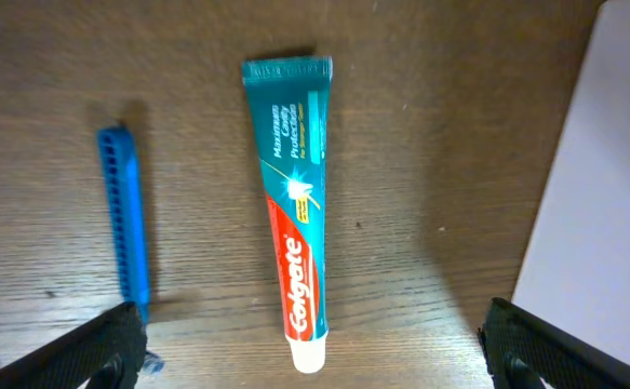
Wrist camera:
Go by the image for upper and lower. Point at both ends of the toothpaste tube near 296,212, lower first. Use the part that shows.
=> 312,372 and 281,58
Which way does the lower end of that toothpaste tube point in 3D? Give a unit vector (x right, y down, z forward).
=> [0.08, 0.96, 0.26]
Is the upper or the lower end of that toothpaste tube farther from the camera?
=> The lower end
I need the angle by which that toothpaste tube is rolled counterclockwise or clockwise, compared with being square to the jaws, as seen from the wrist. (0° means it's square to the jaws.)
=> Counterclockwise by 5 deg
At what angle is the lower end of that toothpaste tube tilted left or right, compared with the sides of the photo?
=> Right by 6 deg
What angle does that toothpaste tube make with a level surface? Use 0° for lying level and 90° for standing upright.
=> 7 deg
